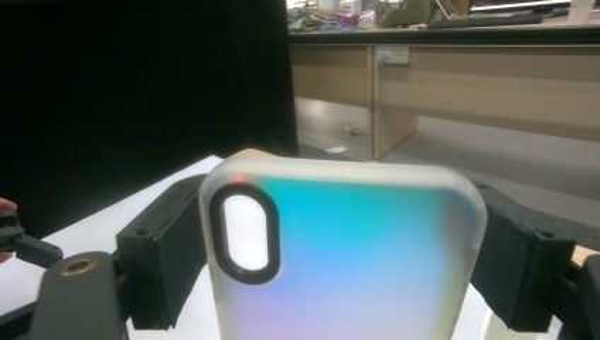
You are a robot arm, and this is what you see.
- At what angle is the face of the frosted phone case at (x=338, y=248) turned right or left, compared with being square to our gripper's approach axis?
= 4° left.
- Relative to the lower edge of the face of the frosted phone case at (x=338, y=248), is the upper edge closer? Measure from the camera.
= Yes.
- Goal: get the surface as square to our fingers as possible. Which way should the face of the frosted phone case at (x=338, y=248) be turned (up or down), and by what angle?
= Turn it 2° up.
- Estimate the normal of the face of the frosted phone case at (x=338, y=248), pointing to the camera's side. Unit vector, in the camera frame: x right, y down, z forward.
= x=-0.07, y=0.35, z=-0.94
